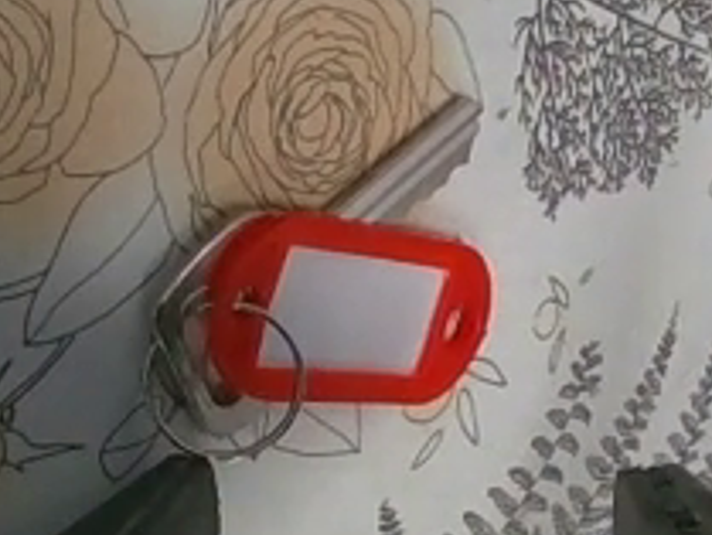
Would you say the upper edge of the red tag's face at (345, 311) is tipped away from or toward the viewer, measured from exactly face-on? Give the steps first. Normal (right, down, forward): (0.66, 0.32, -0.68)
Result: toward
